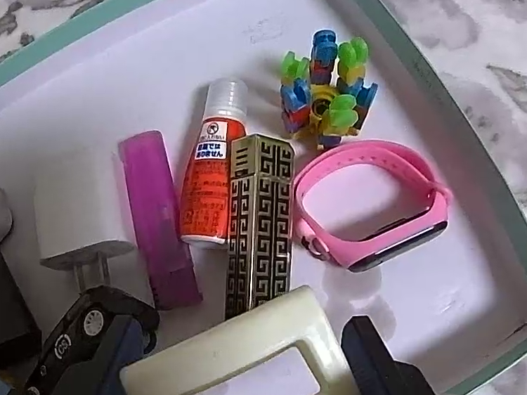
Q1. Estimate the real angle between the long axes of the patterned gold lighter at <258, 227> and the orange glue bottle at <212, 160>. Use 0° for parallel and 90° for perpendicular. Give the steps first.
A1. Ends: lower <254, 320>; upper <261, 134>
Axis, upper to lower (right, down, forward): [-0.03, 0.98, -0.17]
Other ends: upper <230, 79>; lower <195, 242>
Other axis, lower to upper: [0.16, -0.94, 0.32]
Result: 11°

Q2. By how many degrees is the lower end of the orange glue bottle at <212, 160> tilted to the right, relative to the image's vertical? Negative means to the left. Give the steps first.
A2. Ends: lower <195, 242>; upper <230, 79>
Result: -12

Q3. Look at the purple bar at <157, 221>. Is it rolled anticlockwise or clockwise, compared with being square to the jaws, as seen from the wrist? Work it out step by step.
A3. Ends: upper <141, 132>; lower <177, 308>
Axis, lower to upper (right, down, forward): [-0.26, -0.92, 0.30]
Fingers: [-0.06, -0.22, 0.97]
Result: Anticlockwise

